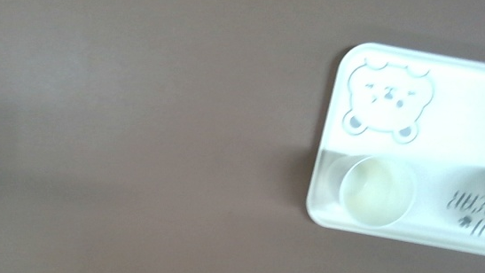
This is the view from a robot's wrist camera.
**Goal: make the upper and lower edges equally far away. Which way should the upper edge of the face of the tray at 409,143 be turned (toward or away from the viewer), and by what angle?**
Turn it 6 degrees away from the viewer

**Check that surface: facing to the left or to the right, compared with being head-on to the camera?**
Right

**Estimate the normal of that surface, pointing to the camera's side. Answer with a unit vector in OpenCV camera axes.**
[0.09, 0.05, -0.99]

